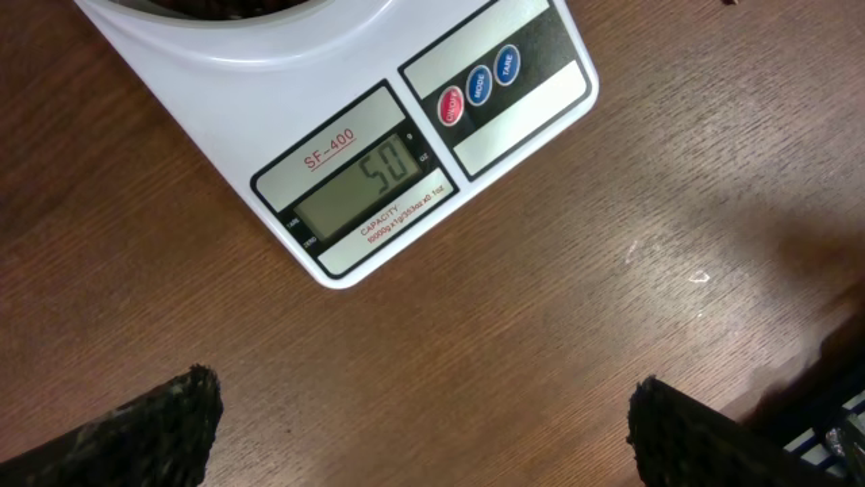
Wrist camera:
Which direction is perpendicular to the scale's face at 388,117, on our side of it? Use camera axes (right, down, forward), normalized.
x=0.22, y=0.29, z=-0.93
